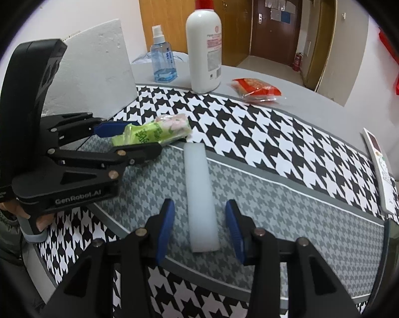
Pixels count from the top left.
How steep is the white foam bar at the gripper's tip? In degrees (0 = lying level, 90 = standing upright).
1°
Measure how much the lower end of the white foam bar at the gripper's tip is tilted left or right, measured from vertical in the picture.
Right by 6°
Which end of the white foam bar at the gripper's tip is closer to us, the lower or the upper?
The lower end
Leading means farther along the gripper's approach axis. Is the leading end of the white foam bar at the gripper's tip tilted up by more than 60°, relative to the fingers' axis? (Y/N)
N
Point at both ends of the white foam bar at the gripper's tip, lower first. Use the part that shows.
[206, 252] and [193, 141]
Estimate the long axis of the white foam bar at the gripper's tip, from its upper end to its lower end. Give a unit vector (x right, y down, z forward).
[0.10, 0.80, -0.59]
